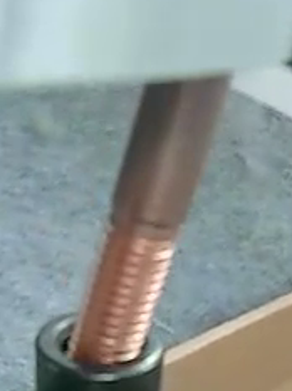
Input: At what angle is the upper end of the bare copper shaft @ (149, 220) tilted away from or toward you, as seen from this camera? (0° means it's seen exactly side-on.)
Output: Toward me by 17 deg
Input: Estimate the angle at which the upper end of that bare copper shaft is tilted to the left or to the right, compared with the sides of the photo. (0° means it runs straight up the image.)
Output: To the right by 16 deg
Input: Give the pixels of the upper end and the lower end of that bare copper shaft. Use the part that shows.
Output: (193, 67) and (105, 368)
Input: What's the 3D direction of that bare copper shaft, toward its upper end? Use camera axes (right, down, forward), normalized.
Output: (0.27, -0.93, -0.25)
